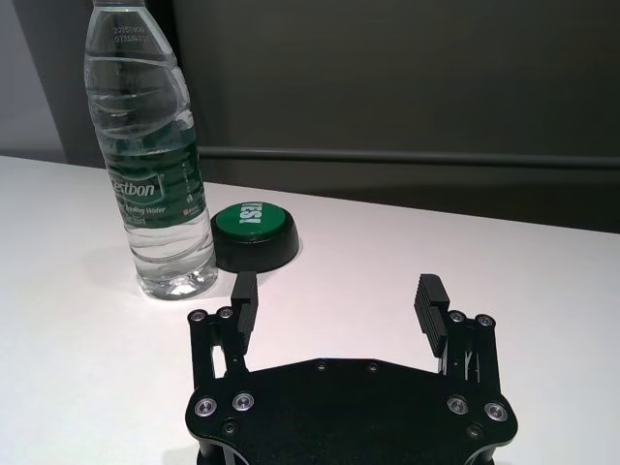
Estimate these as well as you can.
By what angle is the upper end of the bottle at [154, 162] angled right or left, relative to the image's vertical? 12 degrees left
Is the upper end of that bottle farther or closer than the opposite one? closer
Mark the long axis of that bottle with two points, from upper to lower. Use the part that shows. [120, 0] and [183, 298]
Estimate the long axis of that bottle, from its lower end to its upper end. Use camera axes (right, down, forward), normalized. (-0.01, -0.88, -0.48)
